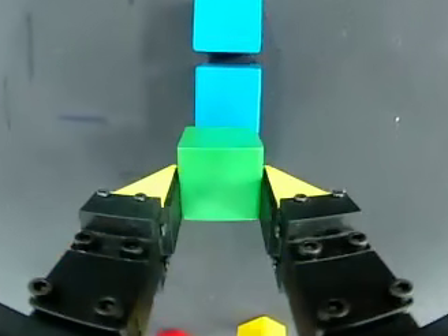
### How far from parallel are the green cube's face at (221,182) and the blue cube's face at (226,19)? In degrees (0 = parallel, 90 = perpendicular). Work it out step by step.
Normal (right, down, forward): (0.00, 0.35, -0.94)
Other normal: (-0.11, 0.40, -0.91)
Result: 7 deg

